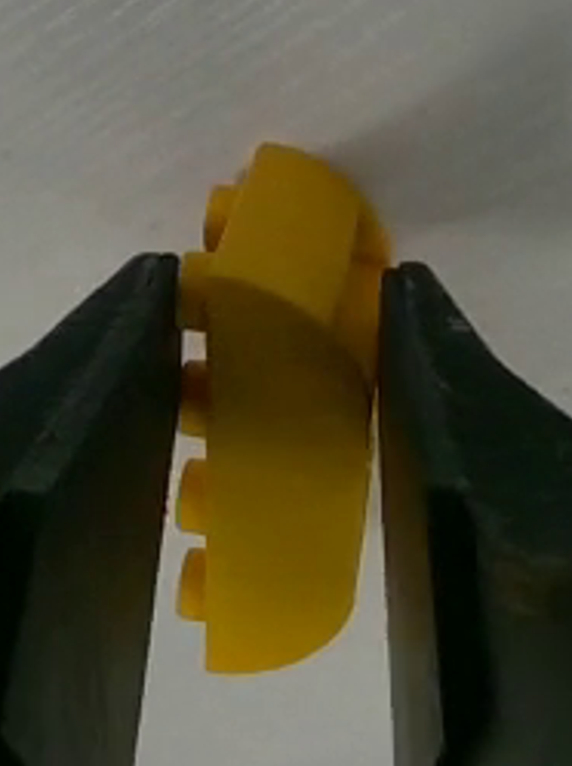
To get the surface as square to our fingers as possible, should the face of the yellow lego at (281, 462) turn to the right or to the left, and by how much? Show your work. Normal (right, down, forward): x=-0.01, y=0.42, z=-0.91
Fingers: x=0.02, y=-0.88, z=0.48
Result: Turn it 1 deg to the left
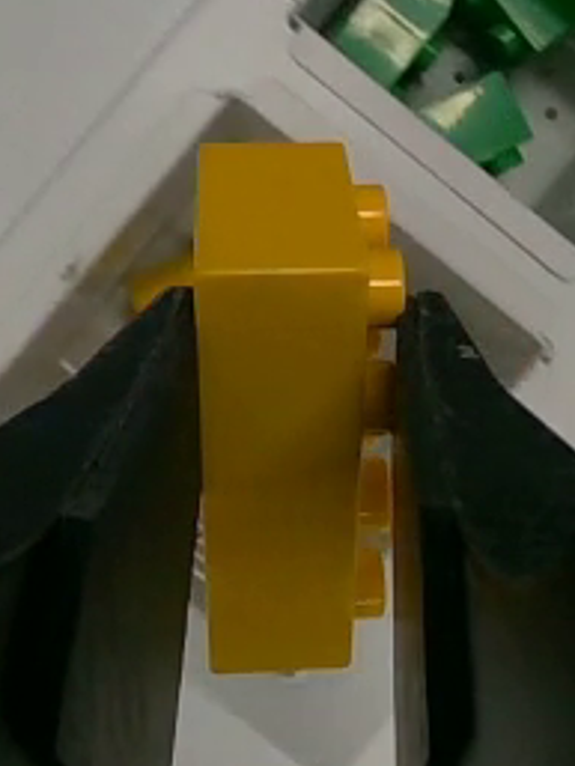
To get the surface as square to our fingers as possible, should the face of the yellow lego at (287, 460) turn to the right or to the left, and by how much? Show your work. Normal (right, down, forward): x=0.06, y=0.59, z=-0.80
Fingers: x=0.03, y=-0.87, z=0.50
Result: Turn it 6 deg to the left
